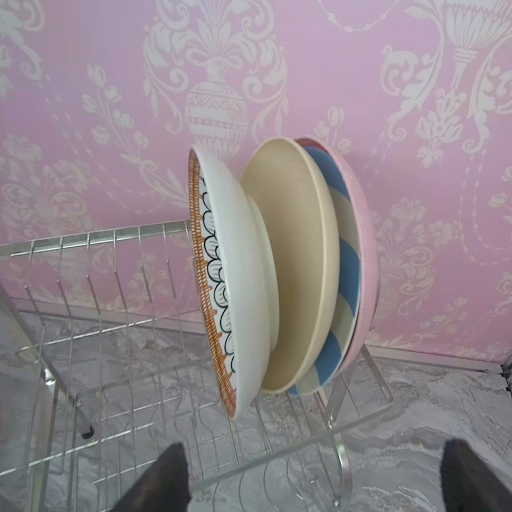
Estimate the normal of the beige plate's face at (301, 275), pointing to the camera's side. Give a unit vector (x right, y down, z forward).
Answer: (-0.93, -0.06, -0.36)
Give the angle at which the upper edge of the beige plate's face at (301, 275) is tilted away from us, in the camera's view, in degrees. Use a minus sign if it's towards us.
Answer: 5
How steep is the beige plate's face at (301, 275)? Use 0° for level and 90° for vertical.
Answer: 75 degrees.
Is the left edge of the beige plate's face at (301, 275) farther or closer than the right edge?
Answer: Farther.
